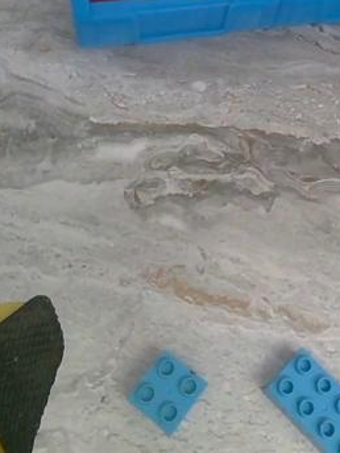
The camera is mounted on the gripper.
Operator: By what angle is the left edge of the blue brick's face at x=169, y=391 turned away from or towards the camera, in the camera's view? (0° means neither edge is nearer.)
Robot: 2 degrees towards
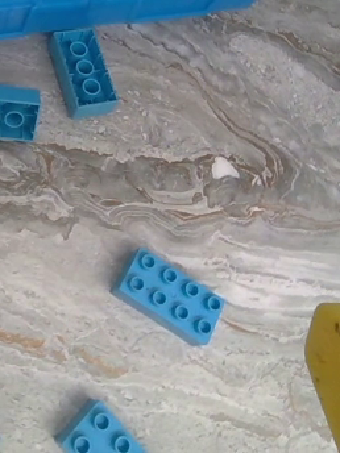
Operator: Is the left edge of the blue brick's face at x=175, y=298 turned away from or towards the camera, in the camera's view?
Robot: Towards
